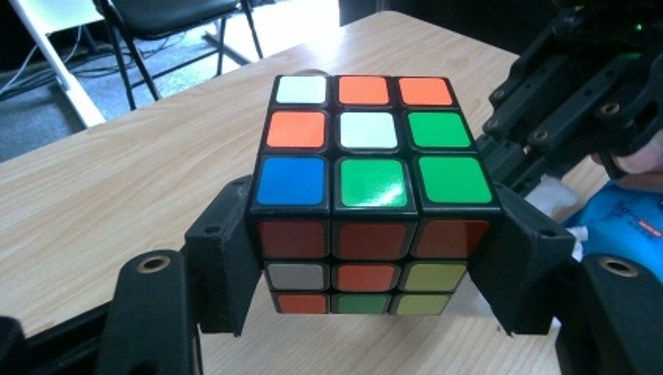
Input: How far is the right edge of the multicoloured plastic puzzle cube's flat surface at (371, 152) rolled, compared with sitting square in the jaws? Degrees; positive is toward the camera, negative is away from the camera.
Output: -2
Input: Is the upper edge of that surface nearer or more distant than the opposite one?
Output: more distant
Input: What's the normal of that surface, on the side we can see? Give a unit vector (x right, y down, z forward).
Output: [0.03, -0.62, -0.79]
